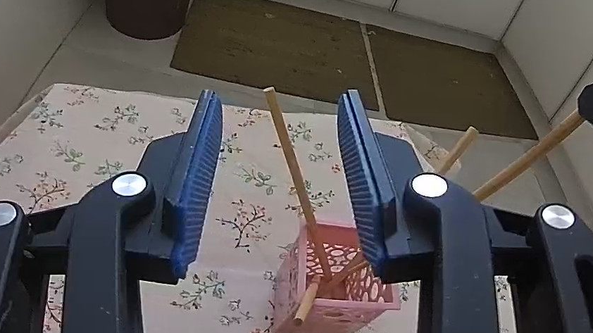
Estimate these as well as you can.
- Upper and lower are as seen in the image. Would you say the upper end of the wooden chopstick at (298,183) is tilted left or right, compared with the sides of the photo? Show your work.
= Ends: upper (269,87); lower (328,277)
Result: Left.
